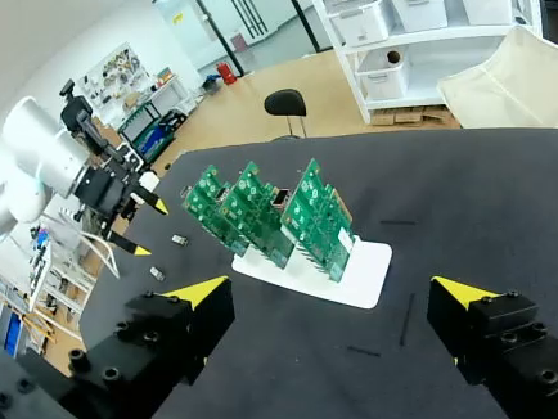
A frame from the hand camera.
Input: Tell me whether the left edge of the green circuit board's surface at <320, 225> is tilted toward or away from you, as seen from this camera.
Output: toward
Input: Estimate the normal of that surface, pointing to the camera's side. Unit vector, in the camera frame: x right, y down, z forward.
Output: (0.74, 0.07, -0.67)
